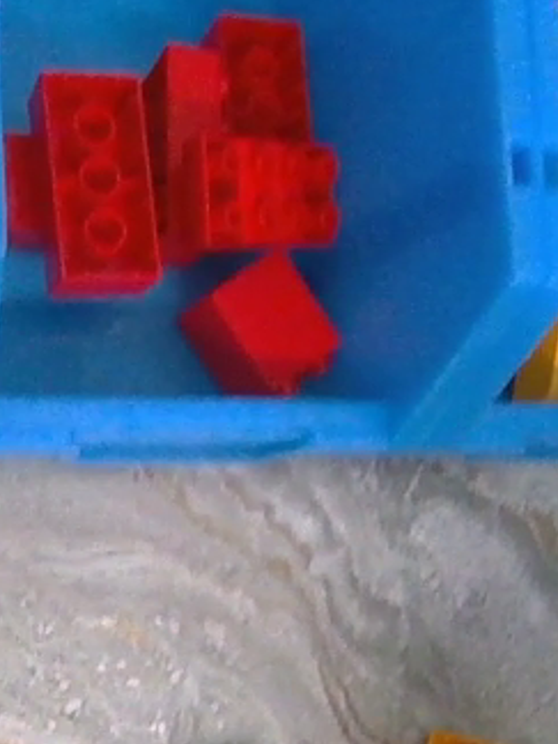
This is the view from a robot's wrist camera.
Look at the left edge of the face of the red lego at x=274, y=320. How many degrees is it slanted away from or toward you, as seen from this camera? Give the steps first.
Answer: Normal (right, down, forward): [0.43, -0.21, -0.88]
Result: toward by 26°
